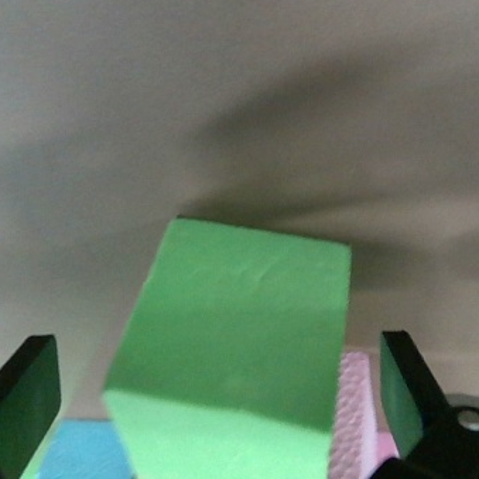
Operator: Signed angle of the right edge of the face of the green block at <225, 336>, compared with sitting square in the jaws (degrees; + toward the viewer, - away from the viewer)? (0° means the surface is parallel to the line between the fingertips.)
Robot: -3
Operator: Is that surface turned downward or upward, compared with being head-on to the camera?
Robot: Up
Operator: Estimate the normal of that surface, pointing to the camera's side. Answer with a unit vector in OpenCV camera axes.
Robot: [0.03, -0.68, -0.73]
